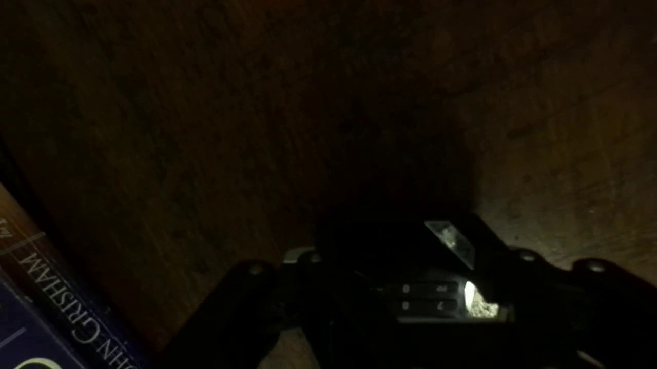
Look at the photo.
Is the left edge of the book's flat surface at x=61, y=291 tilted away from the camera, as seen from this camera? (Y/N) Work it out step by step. Normal (right, down, forward): [0.80, -0.49, -0.33]
Result: N
